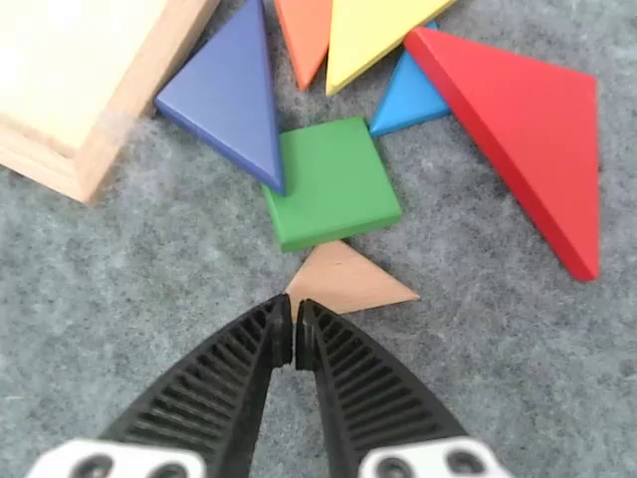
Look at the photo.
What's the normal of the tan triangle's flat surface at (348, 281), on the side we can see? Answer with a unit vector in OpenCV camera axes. (0.11, -0.10, -0.99)
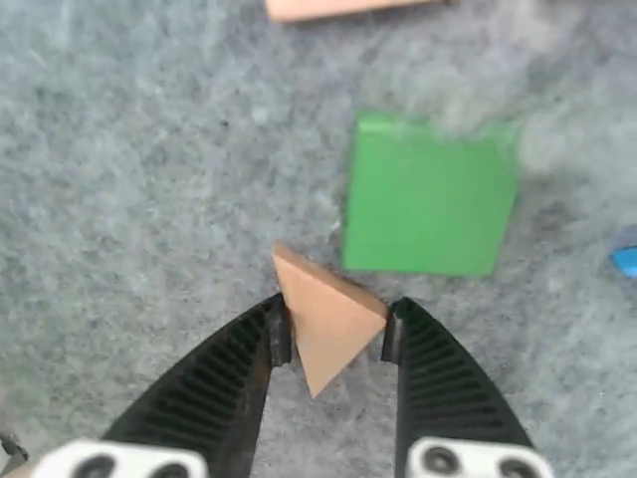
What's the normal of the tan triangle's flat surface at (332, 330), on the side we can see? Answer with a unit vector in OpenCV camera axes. (-0.18, 0.37, -0.91)
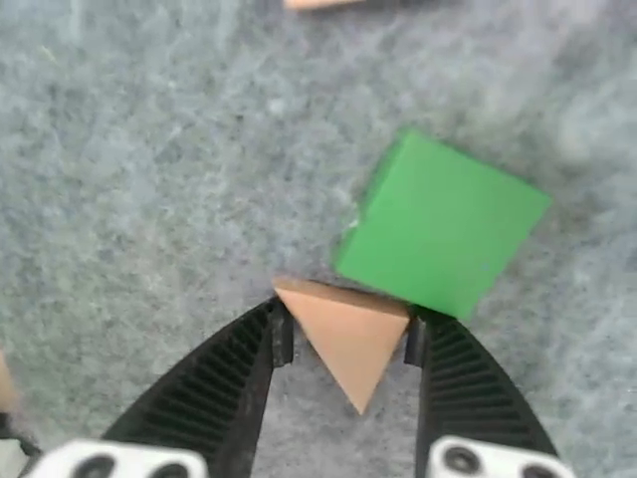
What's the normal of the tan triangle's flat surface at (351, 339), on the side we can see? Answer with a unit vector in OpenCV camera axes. (-0.01, 0.44, -0.90)
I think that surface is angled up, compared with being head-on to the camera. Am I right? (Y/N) N
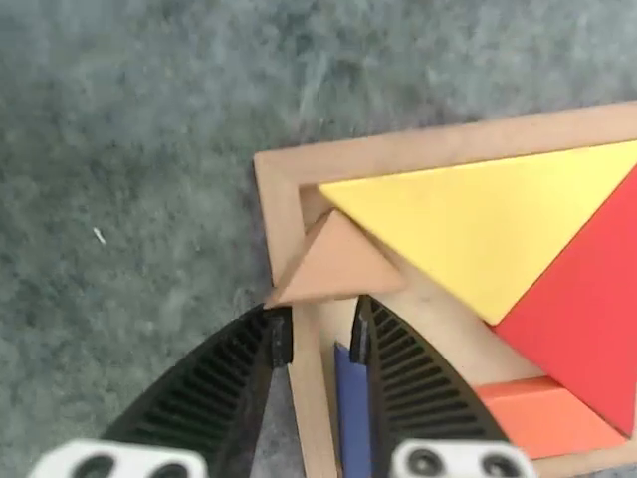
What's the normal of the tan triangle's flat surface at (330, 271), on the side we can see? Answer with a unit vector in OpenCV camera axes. (0.22, -0.16, -0.96)
